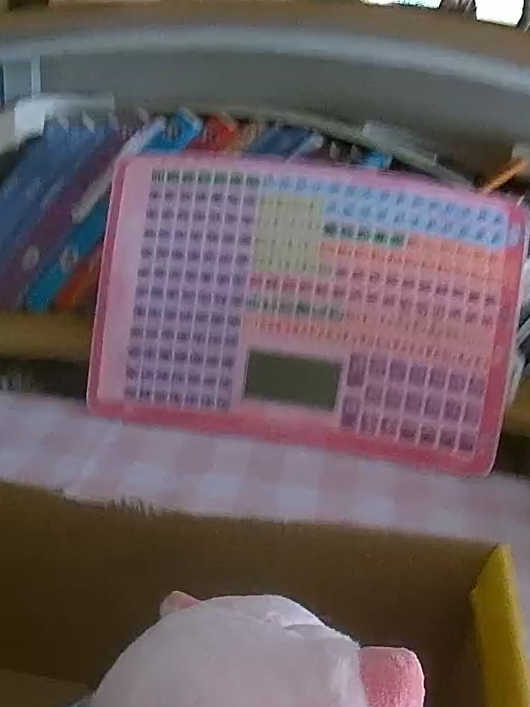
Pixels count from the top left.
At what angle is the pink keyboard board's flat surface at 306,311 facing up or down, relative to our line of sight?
6° up.
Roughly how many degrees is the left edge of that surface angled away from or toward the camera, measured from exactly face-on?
4° away.
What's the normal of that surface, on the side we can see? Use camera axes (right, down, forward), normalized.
x=-0.13, y=-0.04, z=-0.99
